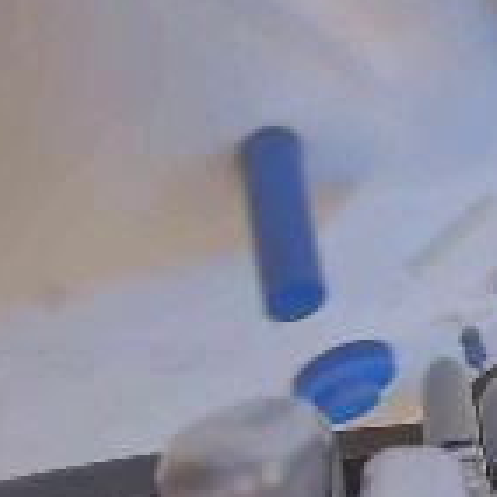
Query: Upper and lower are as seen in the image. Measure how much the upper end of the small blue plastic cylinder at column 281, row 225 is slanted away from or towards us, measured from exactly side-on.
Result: 39° away.
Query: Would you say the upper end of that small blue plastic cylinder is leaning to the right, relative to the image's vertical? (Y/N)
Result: N
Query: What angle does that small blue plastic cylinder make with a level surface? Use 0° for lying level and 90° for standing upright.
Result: 88°.
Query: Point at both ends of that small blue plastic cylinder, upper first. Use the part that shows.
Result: column 266, row 128 and column 299, row 318
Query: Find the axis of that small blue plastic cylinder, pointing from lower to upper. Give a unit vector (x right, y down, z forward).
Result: [-0.18, -0.78, 0.60]
